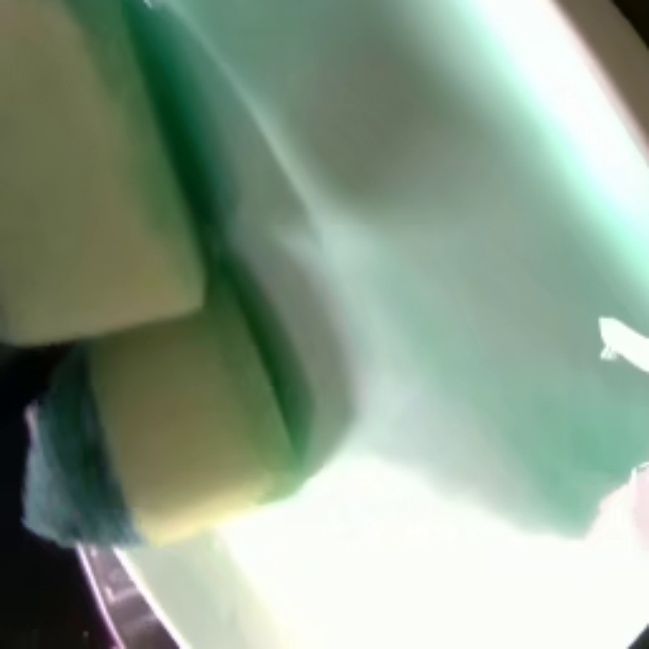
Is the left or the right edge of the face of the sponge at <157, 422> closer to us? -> right
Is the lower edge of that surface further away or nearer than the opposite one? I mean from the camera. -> further away
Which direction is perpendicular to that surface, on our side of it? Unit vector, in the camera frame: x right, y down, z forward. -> x=-0.29, y=0.09, z=-0.95
